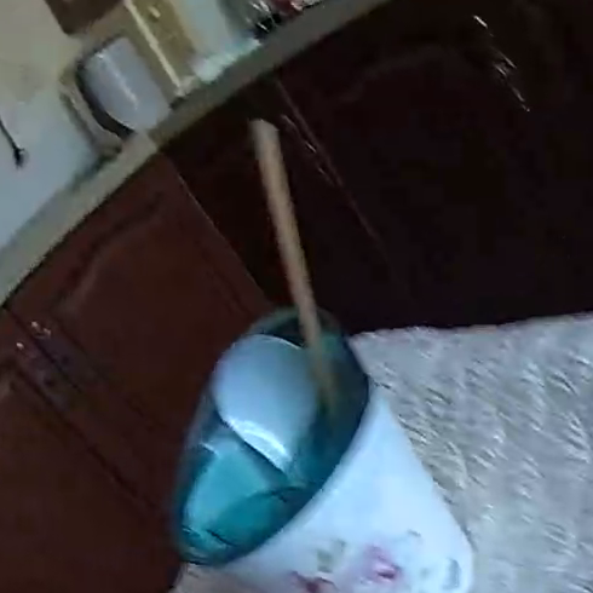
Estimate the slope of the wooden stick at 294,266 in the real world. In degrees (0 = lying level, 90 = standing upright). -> 62°
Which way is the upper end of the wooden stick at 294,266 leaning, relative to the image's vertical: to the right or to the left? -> Left
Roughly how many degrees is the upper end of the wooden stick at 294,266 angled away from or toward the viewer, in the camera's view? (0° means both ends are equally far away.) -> Away by 4°
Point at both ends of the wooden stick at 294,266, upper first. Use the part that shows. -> 263,117 and 334,414
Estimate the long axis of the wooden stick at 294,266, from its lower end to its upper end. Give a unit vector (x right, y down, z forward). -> (-0.28, -0.96, 0.03)
